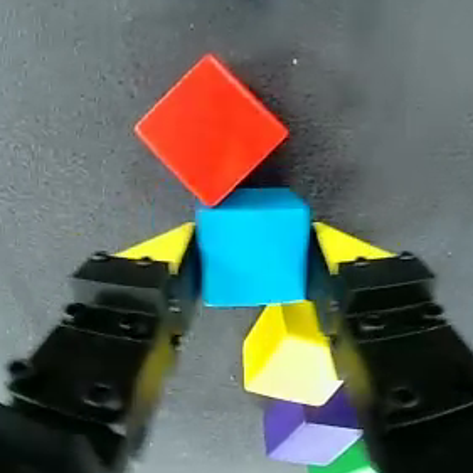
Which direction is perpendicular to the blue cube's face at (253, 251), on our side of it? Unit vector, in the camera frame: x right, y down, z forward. (-0.02, 0.29, -0.96)
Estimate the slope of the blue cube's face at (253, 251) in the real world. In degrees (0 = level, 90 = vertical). 3 degrees.
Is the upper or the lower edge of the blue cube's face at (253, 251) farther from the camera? Lower.
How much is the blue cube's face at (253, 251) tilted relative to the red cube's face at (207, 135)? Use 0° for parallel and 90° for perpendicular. 4 degrees.
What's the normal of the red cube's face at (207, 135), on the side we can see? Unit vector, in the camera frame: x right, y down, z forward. (-0.03, 0.35, -0.94)
